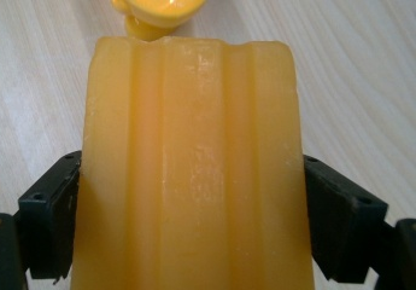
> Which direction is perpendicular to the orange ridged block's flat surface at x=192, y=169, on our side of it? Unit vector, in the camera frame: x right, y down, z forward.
(0.18, -0.18, -0.97)
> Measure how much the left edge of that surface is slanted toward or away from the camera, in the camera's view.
7 degrees toward
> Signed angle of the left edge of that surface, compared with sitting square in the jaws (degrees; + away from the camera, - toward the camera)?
0
